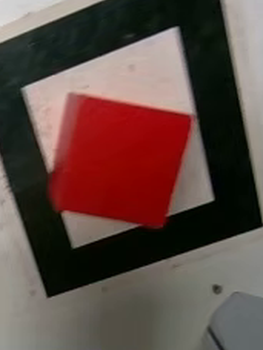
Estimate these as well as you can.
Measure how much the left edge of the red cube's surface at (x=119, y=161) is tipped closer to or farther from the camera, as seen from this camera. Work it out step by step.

Normal (right, down, forward): [0.13, 0.10, -0.99]
Result: 7 degrees closer to the camera

